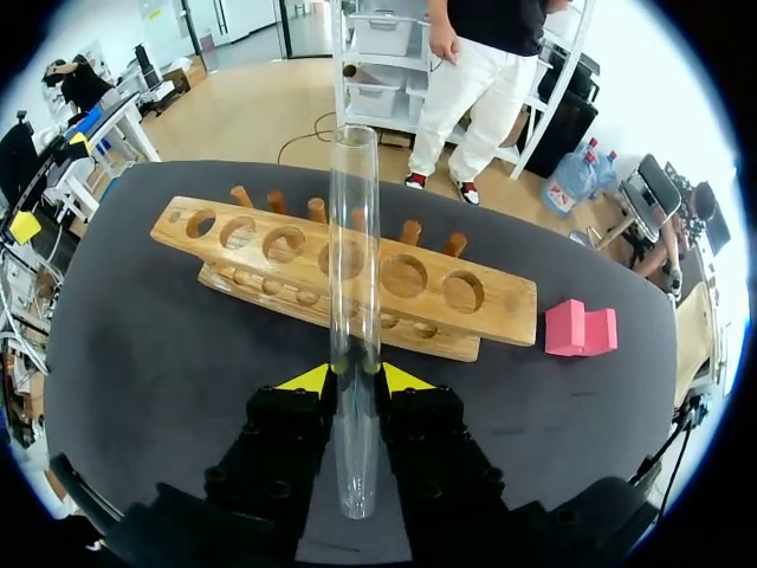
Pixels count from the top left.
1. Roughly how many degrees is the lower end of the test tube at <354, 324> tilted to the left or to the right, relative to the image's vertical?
0°
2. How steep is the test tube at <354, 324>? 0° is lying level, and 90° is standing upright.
17°
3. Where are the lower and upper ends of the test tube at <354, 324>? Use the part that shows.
<357, 518> and <355, 126>
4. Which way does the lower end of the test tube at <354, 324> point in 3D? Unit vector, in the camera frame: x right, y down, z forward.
[0.01, 1.00, -0.08]
